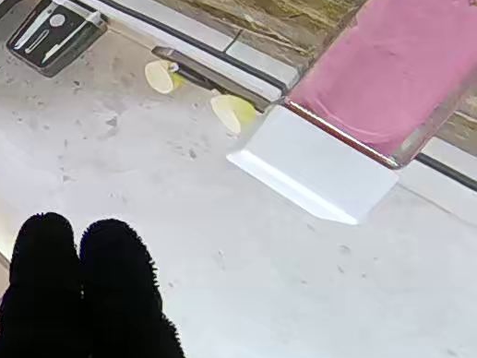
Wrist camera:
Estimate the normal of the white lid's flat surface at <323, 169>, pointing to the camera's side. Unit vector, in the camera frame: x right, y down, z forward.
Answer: (0.34, -0.02, -0.94)
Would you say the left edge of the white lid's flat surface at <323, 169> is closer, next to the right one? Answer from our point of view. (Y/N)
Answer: Y
